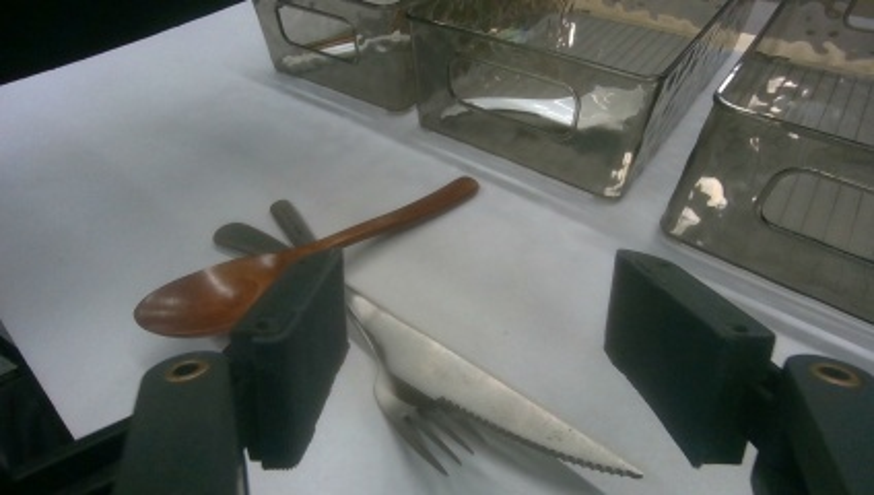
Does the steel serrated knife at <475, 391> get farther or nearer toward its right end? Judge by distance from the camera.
nearer
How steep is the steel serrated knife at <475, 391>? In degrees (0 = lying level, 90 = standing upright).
4°
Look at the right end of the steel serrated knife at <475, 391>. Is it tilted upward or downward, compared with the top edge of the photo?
down
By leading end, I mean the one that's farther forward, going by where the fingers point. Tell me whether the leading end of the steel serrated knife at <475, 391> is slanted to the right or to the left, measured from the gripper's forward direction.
left
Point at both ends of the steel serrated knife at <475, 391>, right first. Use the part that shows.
<637, 486> and <336, 309>
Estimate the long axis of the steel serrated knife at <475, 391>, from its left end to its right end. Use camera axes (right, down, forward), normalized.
x=0.81, y=0.36, z=-0.46
